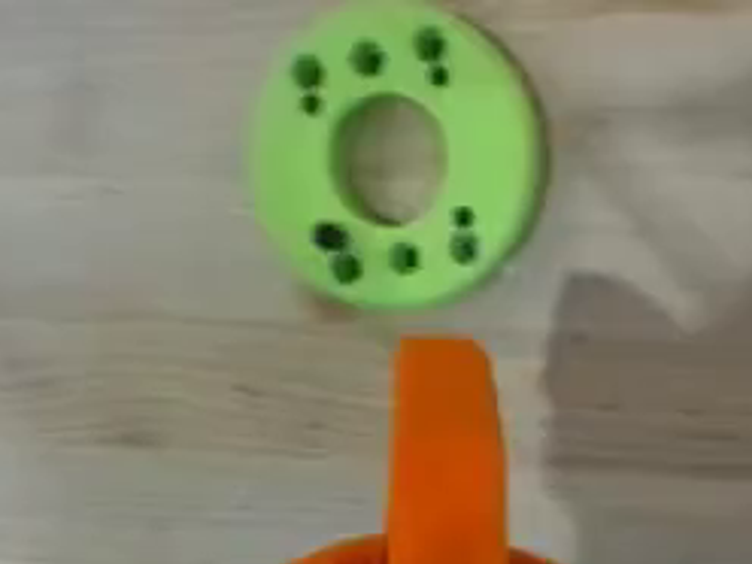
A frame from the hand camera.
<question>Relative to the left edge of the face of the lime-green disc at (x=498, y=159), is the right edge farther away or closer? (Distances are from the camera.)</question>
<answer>Closer.</answer>
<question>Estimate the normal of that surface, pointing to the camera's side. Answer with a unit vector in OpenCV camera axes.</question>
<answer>x=-0.28, y=0.05, z=-0.96</answer>
